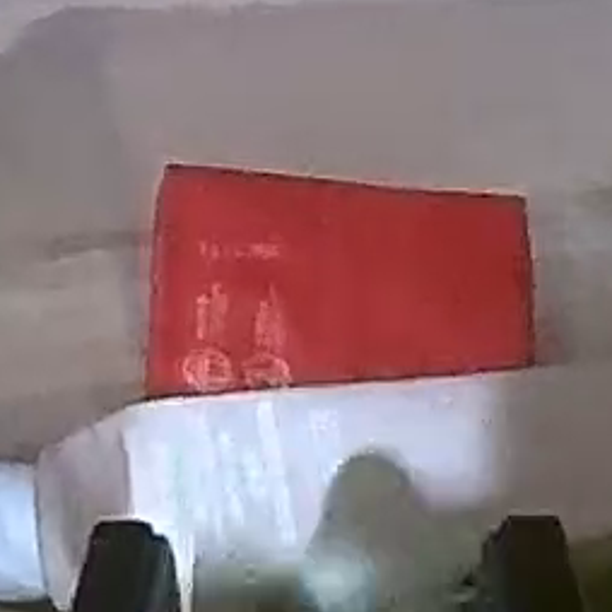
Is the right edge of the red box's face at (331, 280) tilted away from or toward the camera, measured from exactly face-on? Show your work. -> Normal (right, down, forward): x=0.16, y=-0.46, z=-0.87
Result: away
